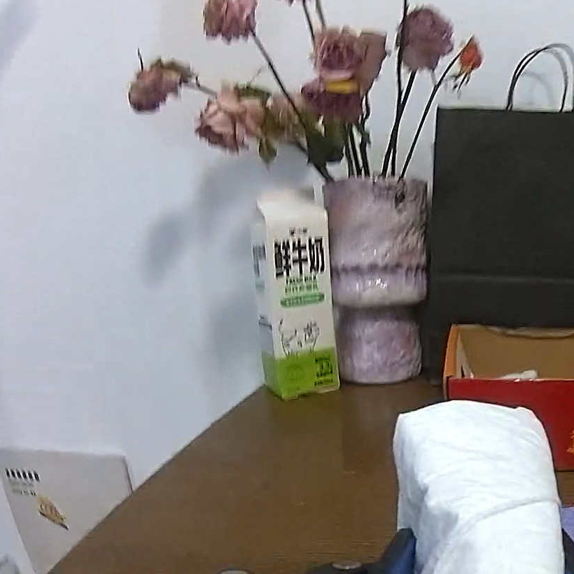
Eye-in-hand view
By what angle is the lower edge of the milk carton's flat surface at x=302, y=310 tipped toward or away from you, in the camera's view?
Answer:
4 degrees away
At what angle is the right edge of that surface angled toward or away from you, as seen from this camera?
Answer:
19 degrees away
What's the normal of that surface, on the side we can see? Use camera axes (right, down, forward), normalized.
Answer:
x=0.30, y=0.03, z=-0.95
